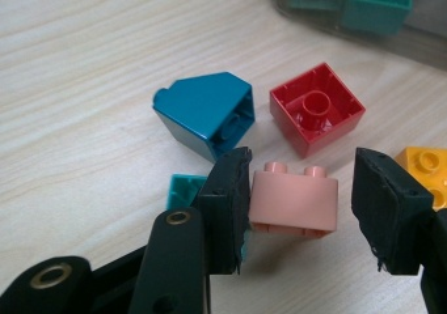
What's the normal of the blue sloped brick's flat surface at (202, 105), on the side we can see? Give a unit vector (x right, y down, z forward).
x=-0.17, y=-0.34, z=-0.93
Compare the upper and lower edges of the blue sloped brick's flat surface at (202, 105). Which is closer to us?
lower
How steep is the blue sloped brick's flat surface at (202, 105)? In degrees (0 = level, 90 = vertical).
1°
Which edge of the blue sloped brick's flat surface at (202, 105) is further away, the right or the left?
left
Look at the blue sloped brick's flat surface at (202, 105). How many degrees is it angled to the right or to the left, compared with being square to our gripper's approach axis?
right by 1°
